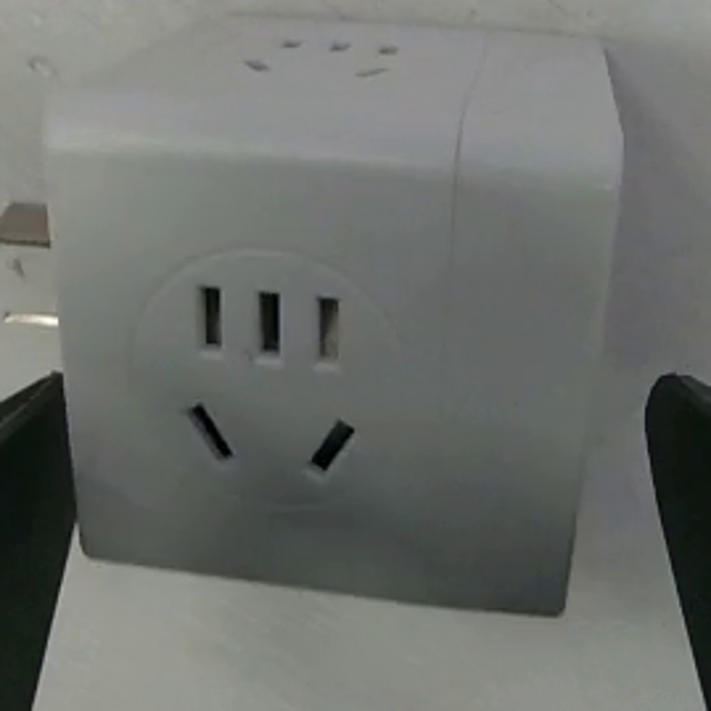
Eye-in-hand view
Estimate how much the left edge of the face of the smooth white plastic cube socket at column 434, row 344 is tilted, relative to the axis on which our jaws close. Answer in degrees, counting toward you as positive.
-9
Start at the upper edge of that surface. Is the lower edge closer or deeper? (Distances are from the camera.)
Deeper.
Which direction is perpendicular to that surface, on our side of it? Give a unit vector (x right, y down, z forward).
(-0.18, 0.44, -0.88)
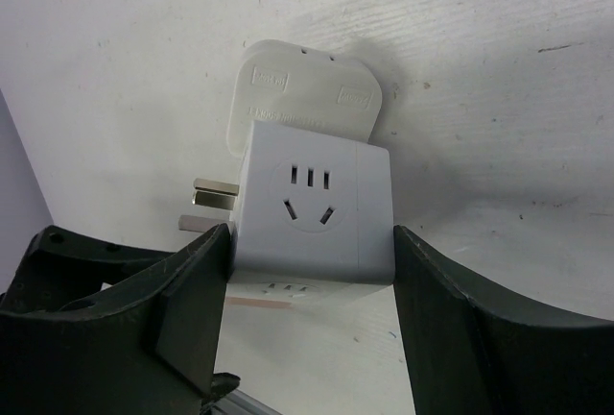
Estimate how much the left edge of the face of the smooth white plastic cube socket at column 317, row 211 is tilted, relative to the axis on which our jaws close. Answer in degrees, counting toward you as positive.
17
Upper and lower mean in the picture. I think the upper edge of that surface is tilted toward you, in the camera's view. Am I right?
No.
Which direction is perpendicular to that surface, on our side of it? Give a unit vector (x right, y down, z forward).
(0.27, -0.41, -0.87)
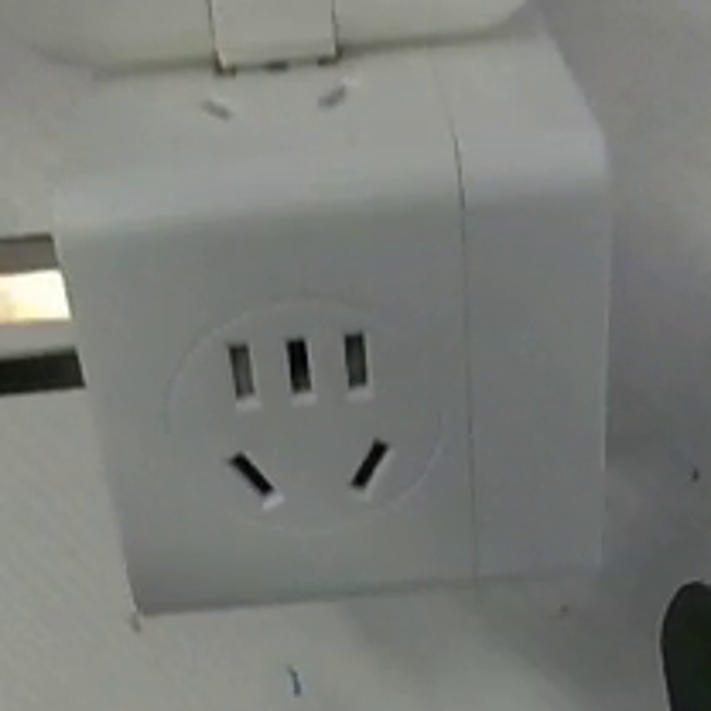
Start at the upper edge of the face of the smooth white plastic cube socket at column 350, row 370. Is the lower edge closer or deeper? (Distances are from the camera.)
Deeper.
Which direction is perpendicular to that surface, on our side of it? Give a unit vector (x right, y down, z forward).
(0.04, 0.46, -0.89)
